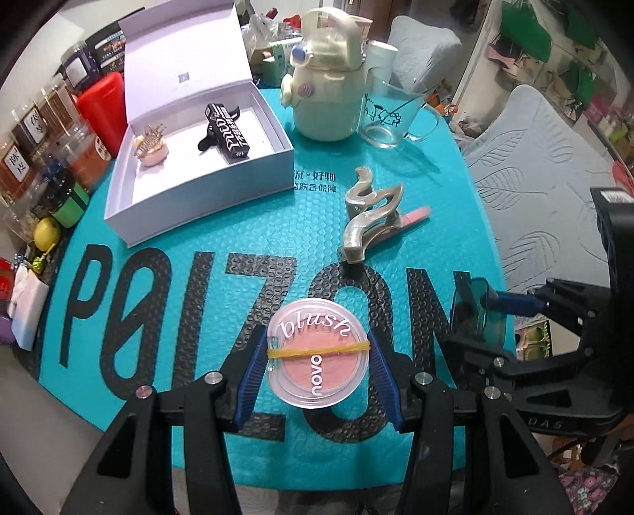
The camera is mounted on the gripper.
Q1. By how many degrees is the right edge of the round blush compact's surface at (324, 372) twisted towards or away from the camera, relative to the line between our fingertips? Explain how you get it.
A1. Normal (right, down, forward): [0.02, -0.31, -0.95]
Line between the fingertips: [1.00, 0.01, 0.02]
Result: 0 degrees

